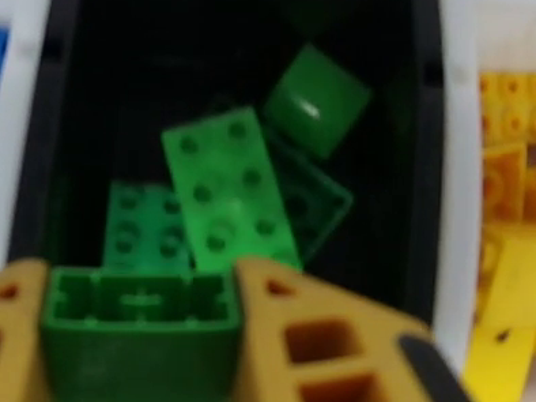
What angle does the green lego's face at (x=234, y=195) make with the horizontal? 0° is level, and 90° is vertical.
2 degrees.
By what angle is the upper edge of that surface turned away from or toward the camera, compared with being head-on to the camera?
Away by 3 degrees.
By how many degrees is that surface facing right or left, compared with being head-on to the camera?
0 degrees.
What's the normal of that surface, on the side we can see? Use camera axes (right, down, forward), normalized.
(0.06, -0.04, -1.00)
